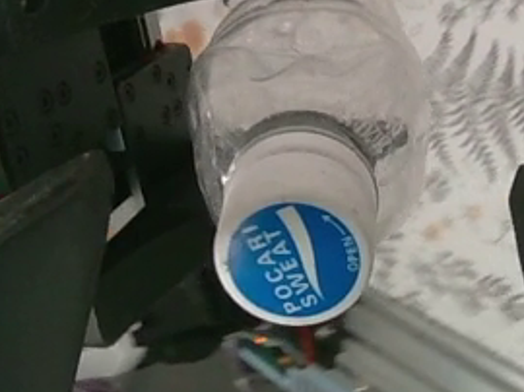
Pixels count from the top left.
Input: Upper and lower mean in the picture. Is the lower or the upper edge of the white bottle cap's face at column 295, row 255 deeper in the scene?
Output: the lower edge
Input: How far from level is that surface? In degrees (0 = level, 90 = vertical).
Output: 45°
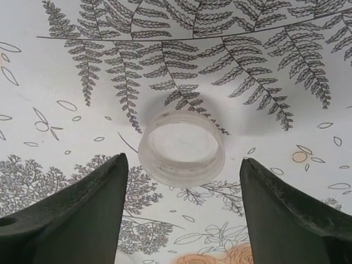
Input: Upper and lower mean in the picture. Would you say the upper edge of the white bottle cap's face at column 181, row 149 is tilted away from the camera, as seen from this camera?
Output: no
